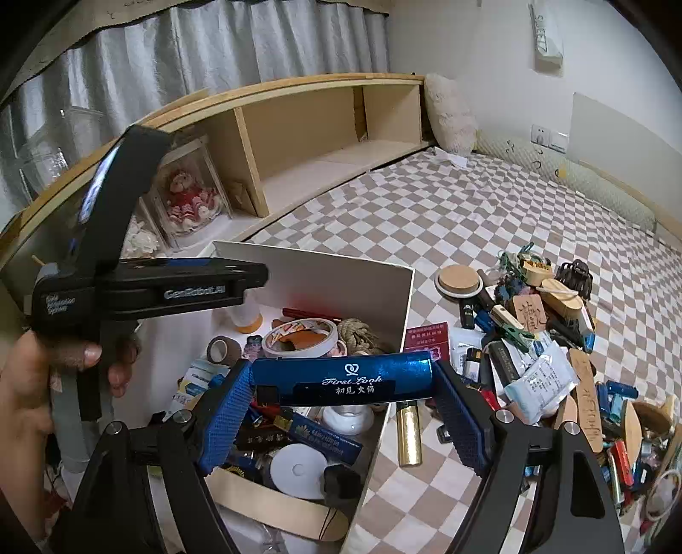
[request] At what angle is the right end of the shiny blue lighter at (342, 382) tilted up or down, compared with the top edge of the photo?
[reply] 3° up
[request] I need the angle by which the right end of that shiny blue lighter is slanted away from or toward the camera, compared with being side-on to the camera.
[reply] 1° away from the camera
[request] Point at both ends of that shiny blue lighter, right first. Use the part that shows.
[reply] (432, 373) and (251, 384)
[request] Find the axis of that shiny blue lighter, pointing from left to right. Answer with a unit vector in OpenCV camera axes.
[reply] x=1.00, y=-0.05, z=0.03
